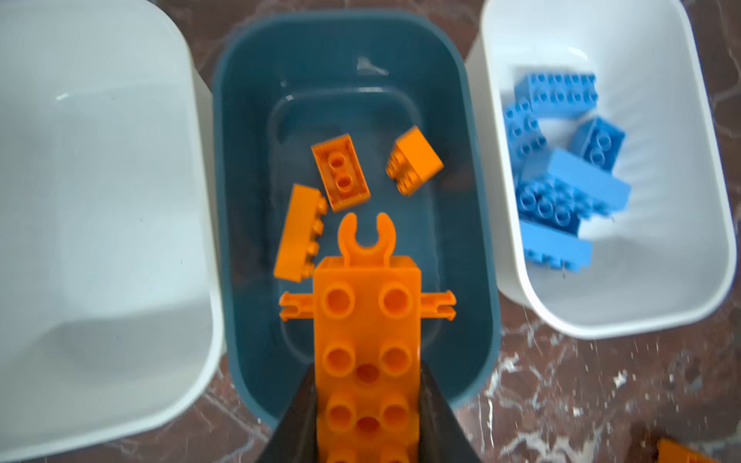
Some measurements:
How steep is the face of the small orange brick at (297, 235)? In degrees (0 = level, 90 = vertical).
2°
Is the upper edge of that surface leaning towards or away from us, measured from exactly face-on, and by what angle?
4° away from us
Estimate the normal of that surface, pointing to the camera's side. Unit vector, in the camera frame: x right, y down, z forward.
[0.12, -0.08, -0.99]
